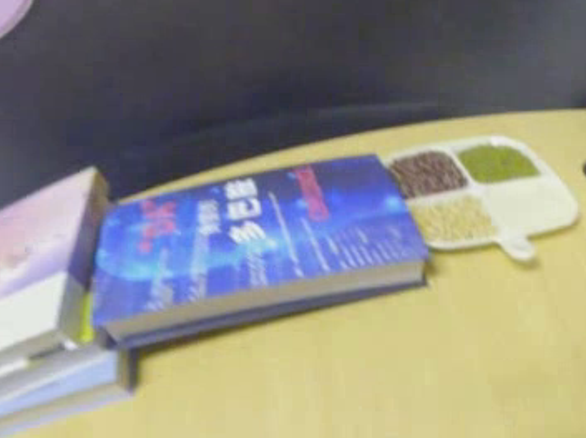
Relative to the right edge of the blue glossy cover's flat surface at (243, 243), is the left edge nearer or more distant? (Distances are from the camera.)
more distant
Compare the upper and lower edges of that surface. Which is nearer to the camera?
lower
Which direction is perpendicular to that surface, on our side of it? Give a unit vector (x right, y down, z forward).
x=-0.16, y=-0.77, z=-0.62
